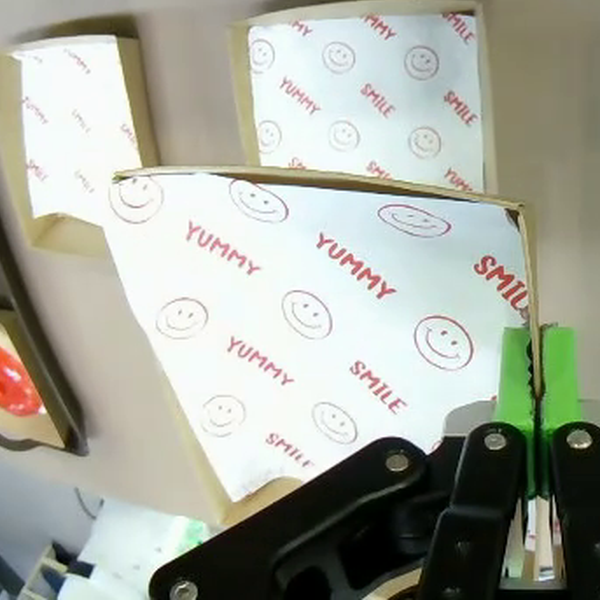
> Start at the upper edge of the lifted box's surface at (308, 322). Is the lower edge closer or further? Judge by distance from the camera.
further
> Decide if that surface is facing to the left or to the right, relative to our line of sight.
left
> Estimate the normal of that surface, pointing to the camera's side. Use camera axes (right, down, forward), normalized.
[-0.39, 0.49, -0.78]
